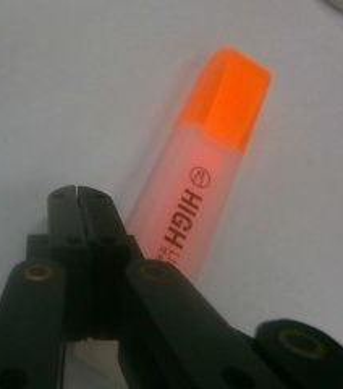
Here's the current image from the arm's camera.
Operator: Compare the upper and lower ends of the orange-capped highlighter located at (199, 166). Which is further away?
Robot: Upper
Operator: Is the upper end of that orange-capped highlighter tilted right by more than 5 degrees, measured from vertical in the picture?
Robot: Yes
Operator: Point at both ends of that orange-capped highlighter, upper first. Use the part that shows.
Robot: (247, 52) and (156, 265)
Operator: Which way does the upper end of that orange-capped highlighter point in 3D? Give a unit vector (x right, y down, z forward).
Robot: (0.36, -0.87, 0.35)
